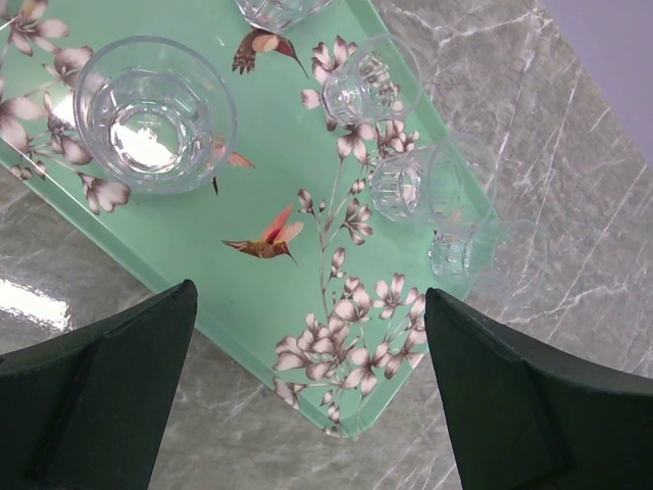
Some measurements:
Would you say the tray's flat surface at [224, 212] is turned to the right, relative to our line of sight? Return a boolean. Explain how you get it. Normal (right, down, forward): x=0.48, y=0.10, z=-0.87
Result: True
